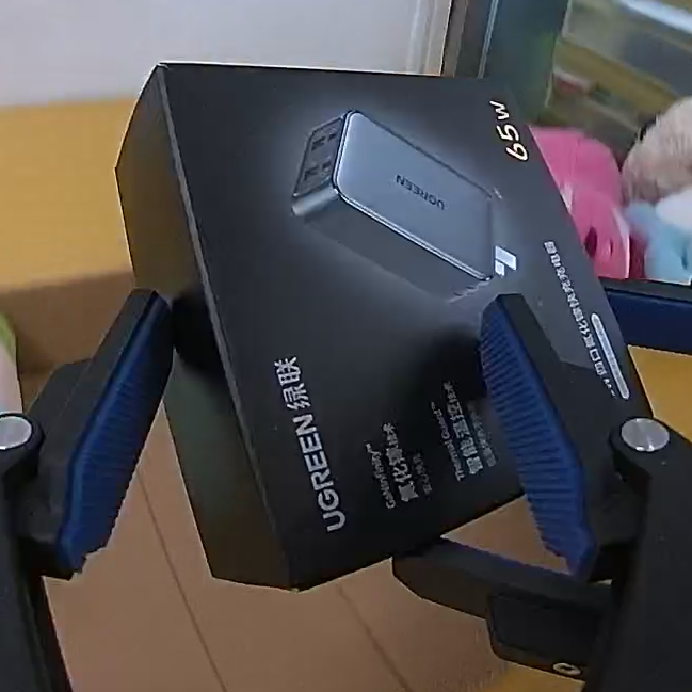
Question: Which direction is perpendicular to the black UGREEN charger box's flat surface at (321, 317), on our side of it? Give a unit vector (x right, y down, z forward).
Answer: [0.43, -0.24, -0.87]

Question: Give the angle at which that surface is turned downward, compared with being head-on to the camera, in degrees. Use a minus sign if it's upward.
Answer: -17

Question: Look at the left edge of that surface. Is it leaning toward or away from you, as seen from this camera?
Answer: Toward me.

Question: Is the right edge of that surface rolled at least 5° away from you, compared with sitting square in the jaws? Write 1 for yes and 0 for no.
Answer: 1

